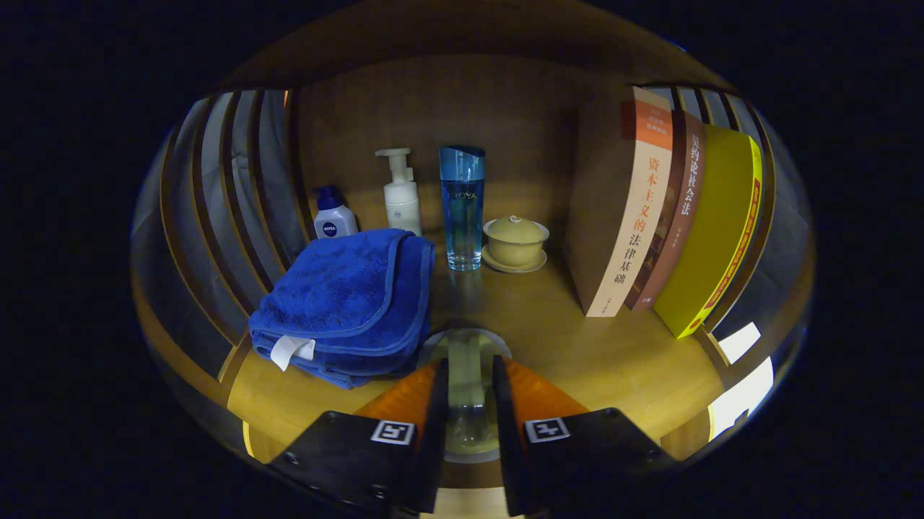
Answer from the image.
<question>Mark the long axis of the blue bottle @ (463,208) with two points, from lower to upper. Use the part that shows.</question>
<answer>(462,270) and (464,145)</answer>
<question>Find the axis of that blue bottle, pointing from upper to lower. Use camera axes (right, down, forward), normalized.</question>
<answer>[-0.01, 0.84, 0.55]</answer>
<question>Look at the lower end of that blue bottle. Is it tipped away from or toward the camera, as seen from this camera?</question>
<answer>away</answer>
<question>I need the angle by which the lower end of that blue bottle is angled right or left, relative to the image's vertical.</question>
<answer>left by 1°</answer>
